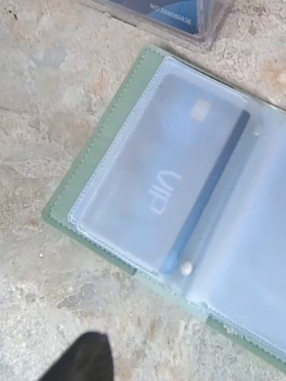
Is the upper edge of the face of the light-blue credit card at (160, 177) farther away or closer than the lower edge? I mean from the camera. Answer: farther away
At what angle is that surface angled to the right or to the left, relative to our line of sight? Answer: left by 18 deg
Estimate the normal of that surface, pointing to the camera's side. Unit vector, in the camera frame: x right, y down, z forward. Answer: x=-0.33, y=-0.20, z=-0.92
